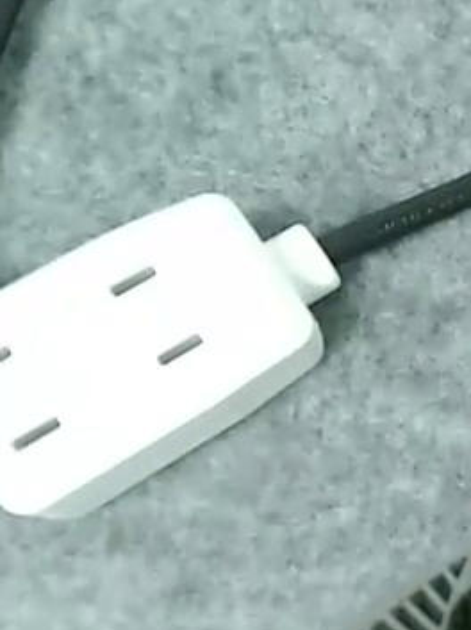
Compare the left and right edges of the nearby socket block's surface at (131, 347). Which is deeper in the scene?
Left.
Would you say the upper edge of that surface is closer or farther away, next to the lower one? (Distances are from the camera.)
Farther away.
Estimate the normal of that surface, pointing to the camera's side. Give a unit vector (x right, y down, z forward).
x=-0.17, y=-0.24, z=-0.95
